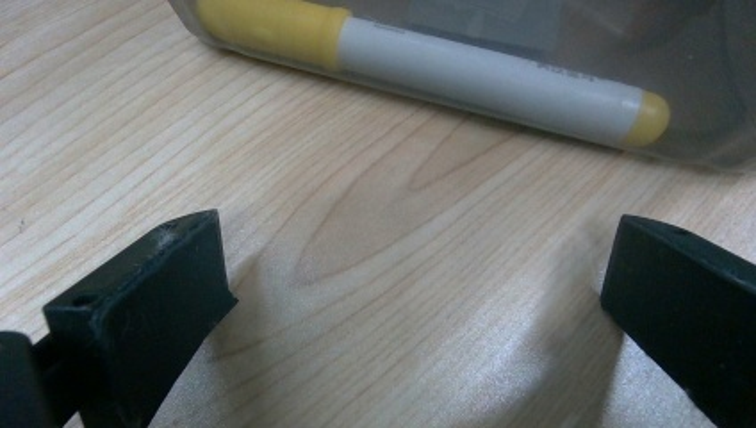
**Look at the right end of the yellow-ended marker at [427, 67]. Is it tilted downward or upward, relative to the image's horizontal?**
down

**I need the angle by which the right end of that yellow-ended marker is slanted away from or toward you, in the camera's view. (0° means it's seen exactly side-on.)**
toward by 6 degrees

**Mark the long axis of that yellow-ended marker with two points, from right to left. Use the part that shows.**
[668, 122] and [196, 15]

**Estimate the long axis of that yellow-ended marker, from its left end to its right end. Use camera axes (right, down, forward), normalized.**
(0.96, 0.26, -0.11)

